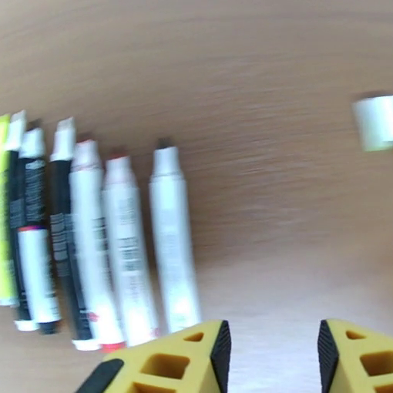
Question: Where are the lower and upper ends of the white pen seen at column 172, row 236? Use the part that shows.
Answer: column 184, row 331 and column 166, row 139

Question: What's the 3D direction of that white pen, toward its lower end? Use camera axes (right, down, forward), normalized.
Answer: x=0.07, y=0.99, z=-0.13

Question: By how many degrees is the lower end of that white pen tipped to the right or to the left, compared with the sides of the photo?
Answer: 6 deg right

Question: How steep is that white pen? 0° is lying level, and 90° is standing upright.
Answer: 1 deg

